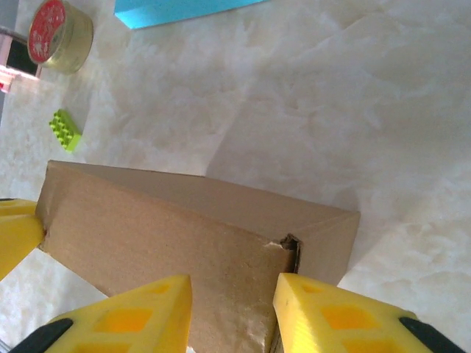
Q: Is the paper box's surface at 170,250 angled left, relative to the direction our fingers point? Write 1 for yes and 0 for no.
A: 1
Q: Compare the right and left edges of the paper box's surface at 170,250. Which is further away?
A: left
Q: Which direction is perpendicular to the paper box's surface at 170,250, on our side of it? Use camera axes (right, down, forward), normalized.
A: x=-0.50, y=-0.05, z=-0.87
